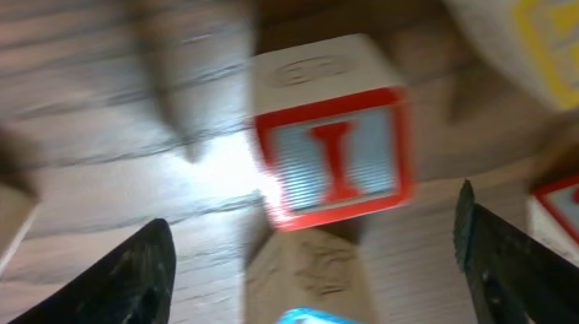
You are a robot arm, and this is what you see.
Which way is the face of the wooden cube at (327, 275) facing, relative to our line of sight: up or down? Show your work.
Normal (right, down, forward): x=0.52, y=-0.71, z=-0.48
Result: Up.
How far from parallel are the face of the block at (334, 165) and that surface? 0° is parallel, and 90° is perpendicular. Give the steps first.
Normal (right, down, forward): x=0.09, y=0.57, z=-0.82
Other normal: x=0.52, y=-0.71, z=-0.48
Result: 88 degrees.
